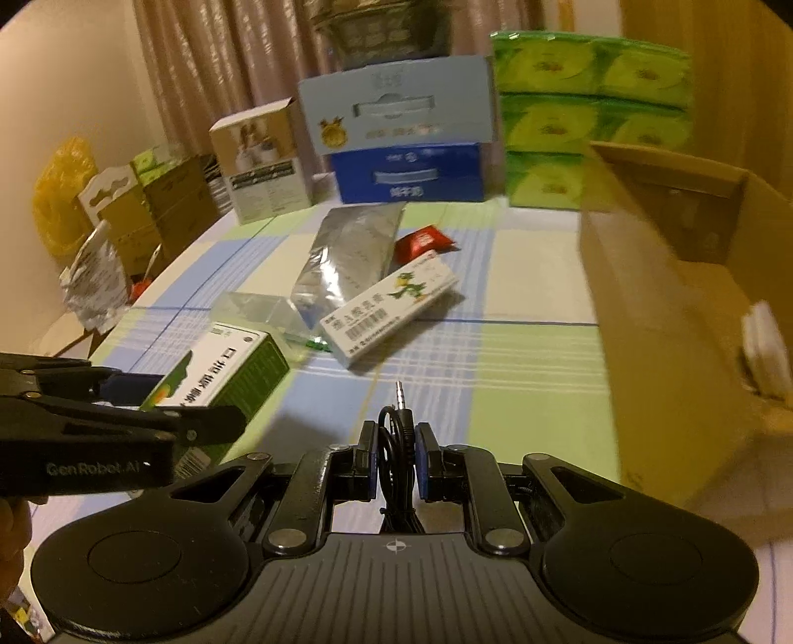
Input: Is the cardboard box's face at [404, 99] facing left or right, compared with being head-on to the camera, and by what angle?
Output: 14 degrees left
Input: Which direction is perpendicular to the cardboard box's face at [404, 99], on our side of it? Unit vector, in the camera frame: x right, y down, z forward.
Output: [-0.27, 0.65, -0.71]
